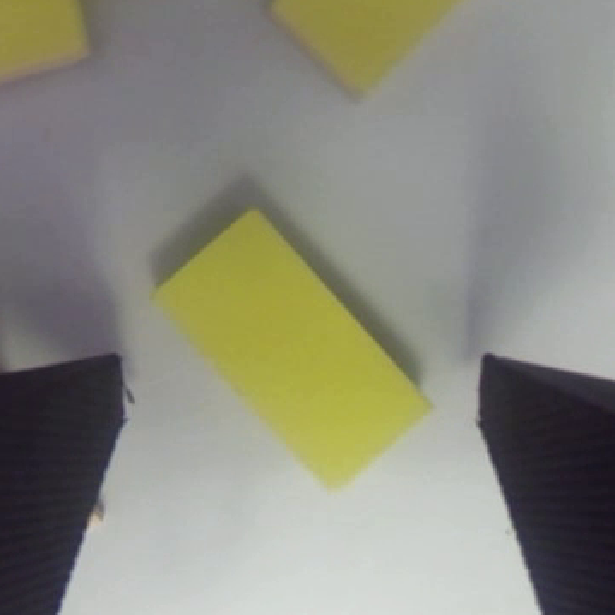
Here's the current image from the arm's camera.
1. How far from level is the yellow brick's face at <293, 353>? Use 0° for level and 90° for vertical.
1°
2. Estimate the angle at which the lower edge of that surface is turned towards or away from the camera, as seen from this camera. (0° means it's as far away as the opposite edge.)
away by 8°
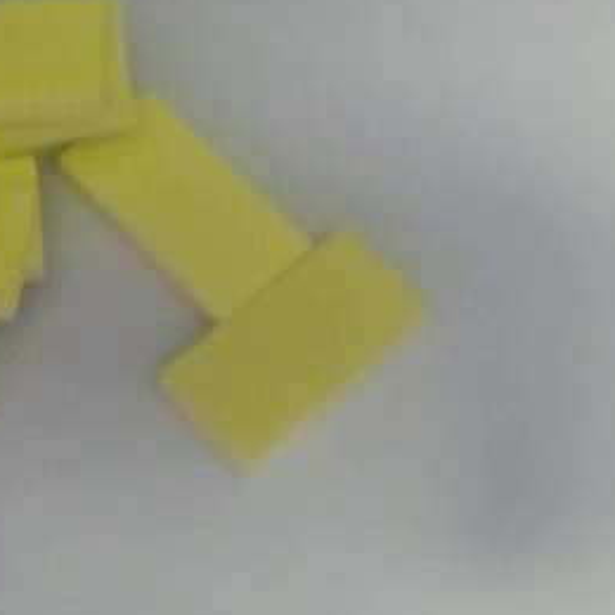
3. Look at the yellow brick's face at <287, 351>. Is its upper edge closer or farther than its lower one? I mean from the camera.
farther
